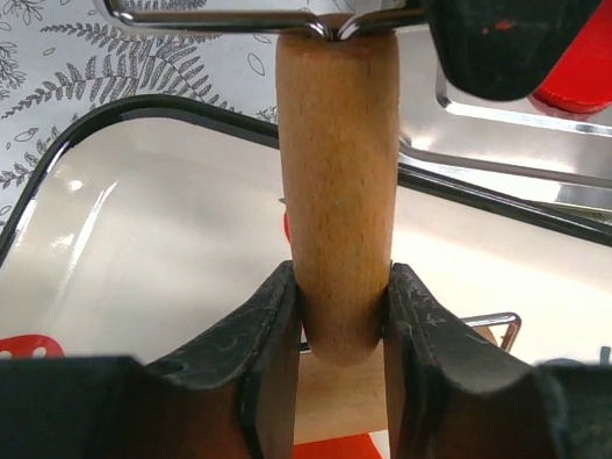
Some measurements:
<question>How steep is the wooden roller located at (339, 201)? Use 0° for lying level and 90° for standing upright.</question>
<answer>51 degrees</answer>
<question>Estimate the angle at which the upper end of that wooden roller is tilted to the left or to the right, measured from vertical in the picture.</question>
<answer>Left by 1 degree</answer>
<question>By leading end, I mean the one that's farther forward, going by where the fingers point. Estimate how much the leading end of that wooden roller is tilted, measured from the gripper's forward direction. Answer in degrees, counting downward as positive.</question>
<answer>-74</answer>
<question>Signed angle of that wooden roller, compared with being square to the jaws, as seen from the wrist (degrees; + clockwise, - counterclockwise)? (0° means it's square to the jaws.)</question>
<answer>0</answer>
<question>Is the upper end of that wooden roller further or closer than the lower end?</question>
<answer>Closer</answer>
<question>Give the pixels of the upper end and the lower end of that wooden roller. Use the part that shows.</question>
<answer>(335, 34) and (344, 365)</answer>
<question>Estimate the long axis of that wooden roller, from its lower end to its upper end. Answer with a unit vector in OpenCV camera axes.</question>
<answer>[-0.06, -0.81, -0.59]</answer>
